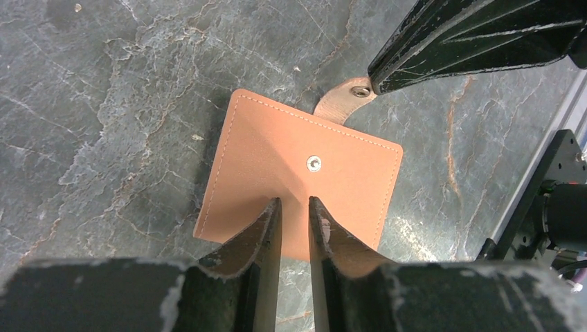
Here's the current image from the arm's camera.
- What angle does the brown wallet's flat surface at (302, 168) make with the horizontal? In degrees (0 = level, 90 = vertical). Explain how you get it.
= Normal (right, down, forward): x=0.30, y=0.06, z=-0.95
Up: x=0.45, y=-0.03, z=-0.89
Result: 10°
